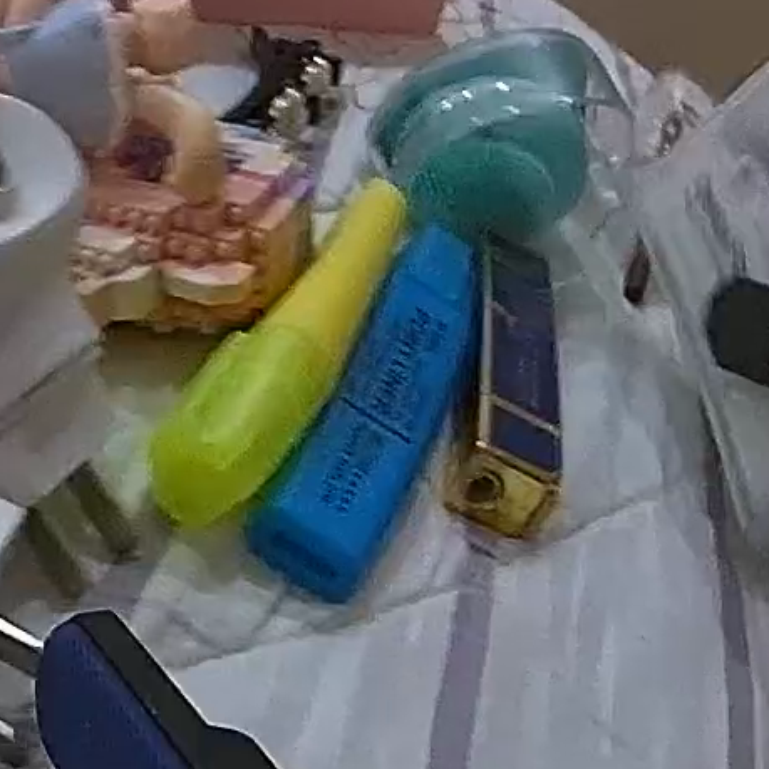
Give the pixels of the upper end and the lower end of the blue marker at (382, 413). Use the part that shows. (455, 236) and (294, 584)
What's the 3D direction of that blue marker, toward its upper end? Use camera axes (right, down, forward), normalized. x=0.27, y=-0.52, z=0.81
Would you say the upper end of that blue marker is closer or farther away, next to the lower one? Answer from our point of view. Farther away
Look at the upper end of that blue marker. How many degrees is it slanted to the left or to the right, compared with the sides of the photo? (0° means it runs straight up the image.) 25 degrees right
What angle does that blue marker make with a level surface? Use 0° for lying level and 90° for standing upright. 1 degree
